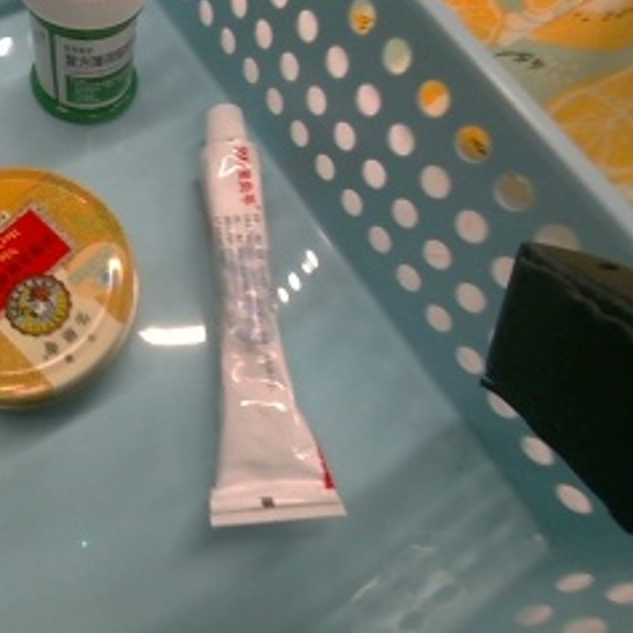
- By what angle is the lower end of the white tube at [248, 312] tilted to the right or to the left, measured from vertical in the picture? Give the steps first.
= Ends: lower [275, 523]; upper [221, 104]
Result: right by 7 deg
